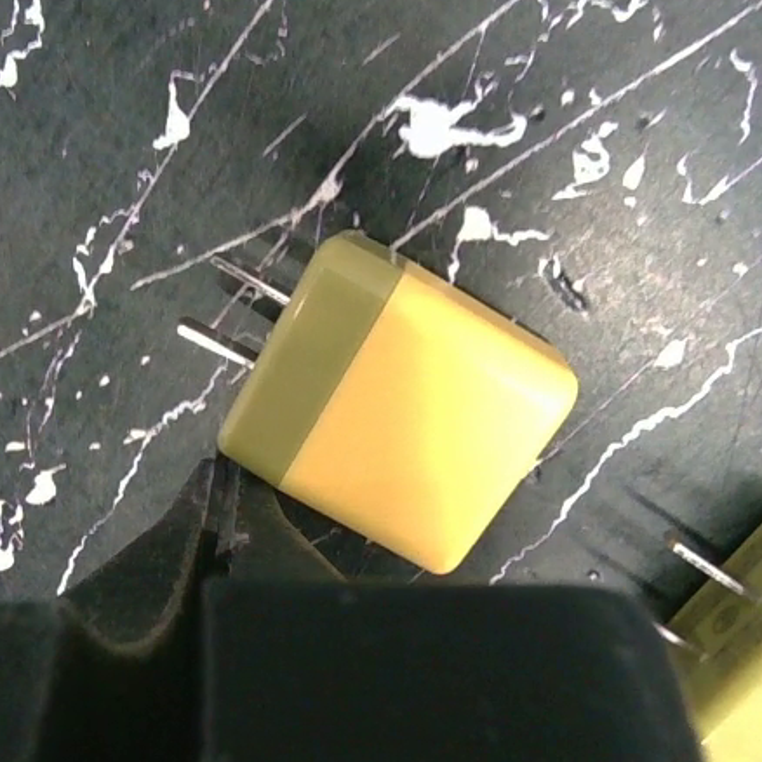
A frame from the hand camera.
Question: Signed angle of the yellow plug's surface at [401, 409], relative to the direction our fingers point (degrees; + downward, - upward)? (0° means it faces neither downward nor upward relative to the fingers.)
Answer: -35

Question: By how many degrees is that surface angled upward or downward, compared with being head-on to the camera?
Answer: down by 17 degrees

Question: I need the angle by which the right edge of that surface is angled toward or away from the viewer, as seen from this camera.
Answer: toward by 3 degrees

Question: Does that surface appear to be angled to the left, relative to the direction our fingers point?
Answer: yep

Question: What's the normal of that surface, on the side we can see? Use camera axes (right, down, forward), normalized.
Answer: x=-0.07, y=0.25, z=-0.97

